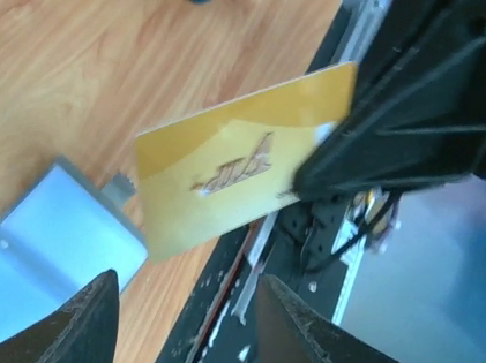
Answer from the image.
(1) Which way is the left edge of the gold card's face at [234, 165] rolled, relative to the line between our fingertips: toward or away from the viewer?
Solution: toward
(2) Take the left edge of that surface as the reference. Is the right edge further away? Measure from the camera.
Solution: yes
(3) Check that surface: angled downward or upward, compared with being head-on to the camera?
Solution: down
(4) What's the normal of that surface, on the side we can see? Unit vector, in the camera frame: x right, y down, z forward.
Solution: x=0.55, y=0.51, z=-0.66
